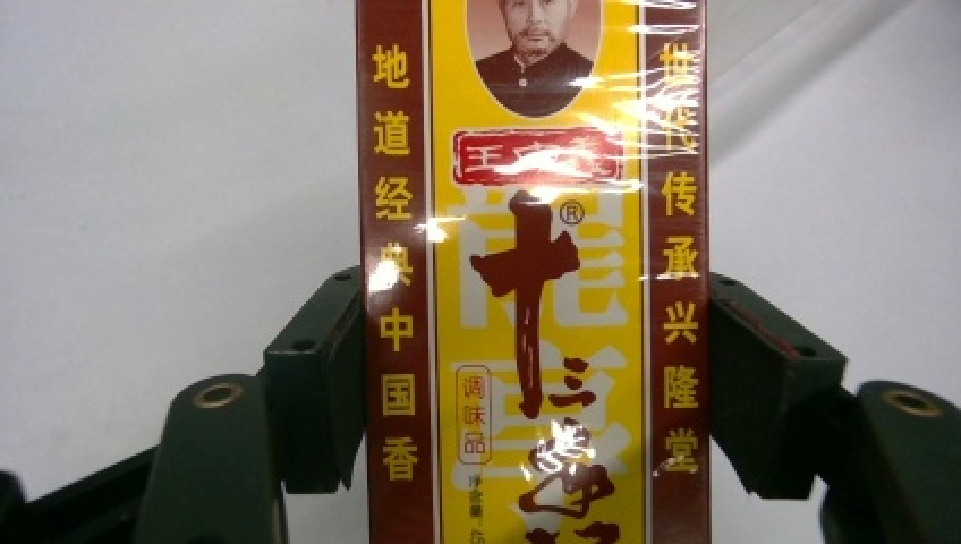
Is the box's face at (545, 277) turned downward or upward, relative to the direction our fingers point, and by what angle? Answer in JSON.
{"direction": "up", "degrees": 18}

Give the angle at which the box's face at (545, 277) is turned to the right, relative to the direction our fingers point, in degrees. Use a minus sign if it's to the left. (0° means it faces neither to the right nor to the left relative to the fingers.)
-1

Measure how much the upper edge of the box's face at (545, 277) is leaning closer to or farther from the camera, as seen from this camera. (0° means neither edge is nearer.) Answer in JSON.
{"direction": "none", "degrees": 0}

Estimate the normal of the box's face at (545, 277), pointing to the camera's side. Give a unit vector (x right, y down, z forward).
x=-0.01, y=-0.01, z=-1.00

